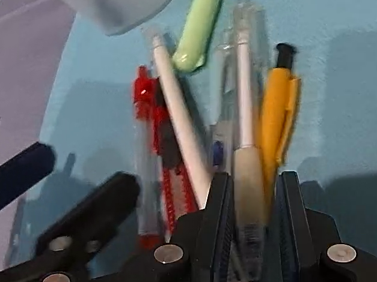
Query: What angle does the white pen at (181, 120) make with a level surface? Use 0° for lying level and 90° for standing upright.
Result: 1 degree.
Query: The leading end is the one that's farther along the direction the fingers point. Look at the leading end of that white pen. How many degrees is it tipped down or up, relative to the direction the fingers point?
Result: 38 degrees up.
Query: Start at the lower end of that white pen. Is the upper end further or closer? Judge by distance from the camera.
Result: Further.
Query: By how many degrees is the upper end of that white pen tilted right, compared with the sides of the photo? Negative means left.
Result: -18
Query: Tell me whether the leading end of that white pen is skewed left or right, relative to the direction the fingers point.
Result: Left.
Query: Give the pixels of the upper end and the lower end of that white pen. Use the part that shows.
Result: (155, 35) and (211, 204)
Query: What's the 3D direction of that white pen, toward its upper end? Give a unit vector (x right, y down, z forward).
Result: [-0.28, -0.81, 0.51]
